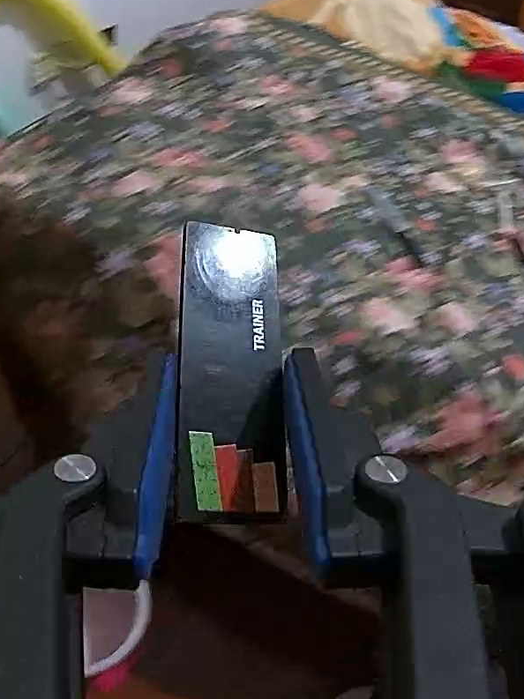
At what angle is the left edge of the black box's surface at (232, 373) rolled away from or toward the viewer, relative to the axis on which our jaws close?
Toward by 7 degrees

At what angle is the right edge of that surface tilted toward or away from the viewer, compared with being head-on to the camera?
Away by 9 degrees

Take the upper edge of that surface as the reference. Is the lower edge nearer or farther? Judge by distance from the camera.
Nearer

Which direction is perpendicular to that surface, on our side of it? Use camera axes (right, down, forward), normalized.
(0.19, -0.38, -0.91)

